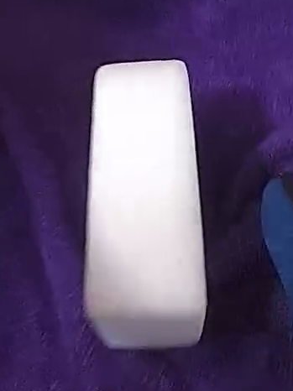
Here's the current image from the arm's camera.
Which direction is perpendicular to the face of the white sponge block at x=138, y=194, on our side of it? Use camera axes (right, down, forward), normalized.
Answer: [-0.09, -0.36, -0.93]
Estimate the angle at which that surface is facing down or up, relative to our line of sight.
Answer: up by 21 degrees
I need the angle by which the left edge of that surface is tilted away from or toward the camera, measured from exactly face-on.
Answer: away from the camera by 6 degrees
